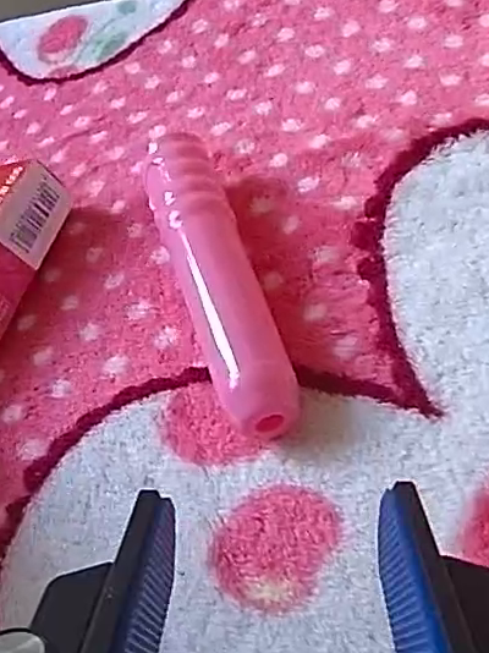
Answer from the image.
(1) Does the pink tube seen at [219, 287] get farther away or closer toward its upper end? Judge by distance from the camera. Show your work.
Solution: Ends: upper [166, 134]; lower [273, 440]
Axis, lower to upper (right, down, forward): x=-0.28, y=-0.76, z=0.59
Result: farther away
